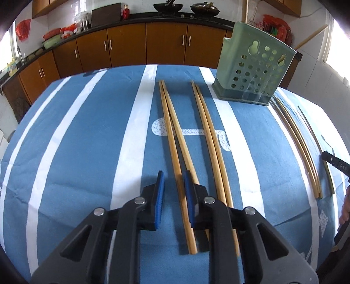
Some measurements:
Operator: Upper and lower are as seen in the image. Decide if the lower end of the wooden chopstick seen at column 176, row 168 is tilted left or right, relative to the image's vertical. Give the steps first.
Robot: Ends: lower column 193, row 254; upper column 160, row 81
Result: Right.
